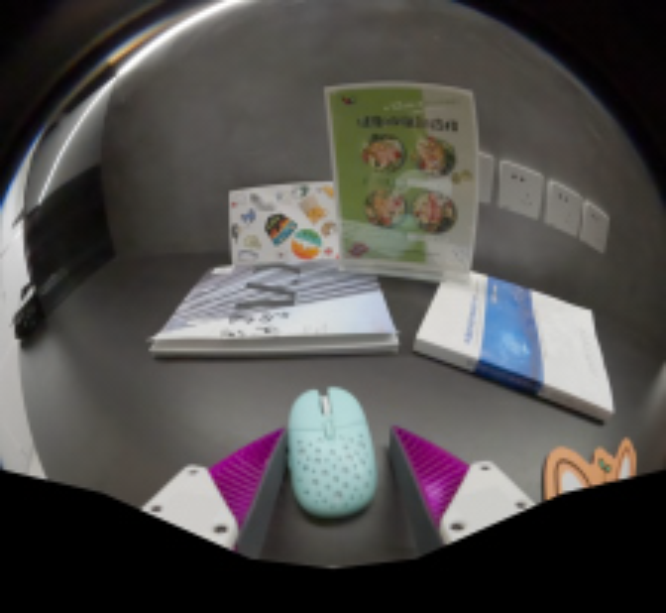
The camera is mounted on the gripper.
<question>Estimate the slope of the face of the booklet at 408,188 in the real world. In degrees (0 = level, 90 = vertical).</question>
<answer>89°</answer>
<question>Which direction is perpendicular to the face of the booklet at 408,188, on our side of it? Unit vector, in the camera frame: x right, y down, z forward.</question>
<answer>(-0.31, 0.51, -0.80)</answer>
